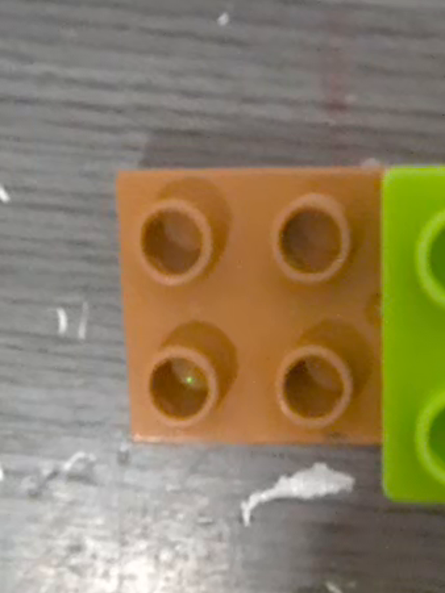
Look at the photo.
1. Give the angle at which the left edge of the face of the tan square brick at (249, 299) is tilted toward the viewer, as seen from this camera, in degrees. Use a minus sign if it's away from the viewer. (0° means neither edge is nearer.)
-13
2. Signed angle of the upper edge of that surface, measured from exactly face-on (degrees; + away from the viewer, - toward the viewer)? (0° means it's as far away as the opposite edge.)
-7
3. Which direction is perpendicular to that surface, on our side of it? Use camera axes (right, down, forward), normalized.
(-0.25, 0.12, -0.96)
